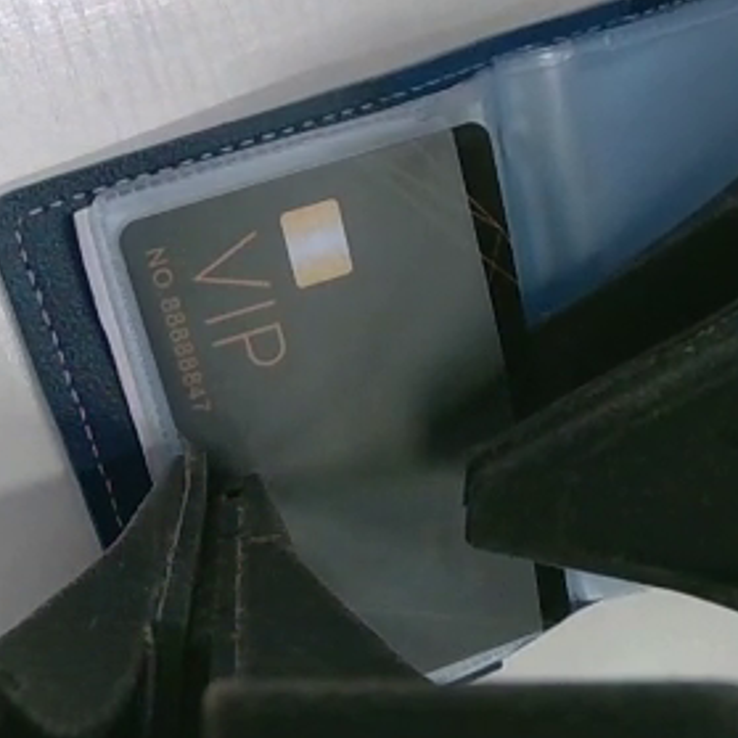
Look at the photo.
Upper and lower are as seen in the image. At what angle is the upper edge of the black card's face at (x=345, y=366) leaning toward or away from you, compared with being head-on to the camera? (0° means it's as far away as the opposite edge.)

toward by 16°

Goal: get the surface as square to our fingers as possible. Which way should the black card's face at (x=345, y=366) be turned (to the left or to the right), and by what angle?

turn it left by 20°

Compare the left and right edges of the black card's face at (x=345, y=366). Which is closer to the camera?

left

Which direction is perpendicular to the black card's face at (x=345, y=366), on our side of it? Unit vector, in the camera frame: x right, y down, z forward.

(0.37, 0.25, -0.90)

